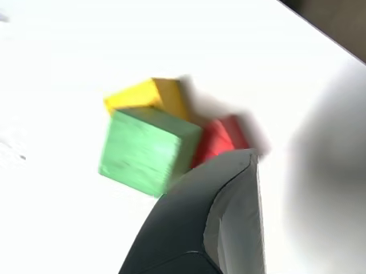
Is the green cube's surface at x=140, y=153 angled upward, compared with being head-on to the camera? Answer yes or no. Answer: no
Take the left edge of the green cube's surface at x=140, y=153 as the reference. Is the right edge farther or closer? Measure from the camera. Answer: closer
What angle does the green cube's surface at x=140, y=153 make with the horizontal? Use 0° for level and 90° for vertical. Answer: 0 degrees
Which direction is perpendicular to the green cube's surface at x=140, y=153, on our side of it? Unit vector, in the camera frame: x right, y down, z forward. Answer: (-0.34, 0.16, -0.93)
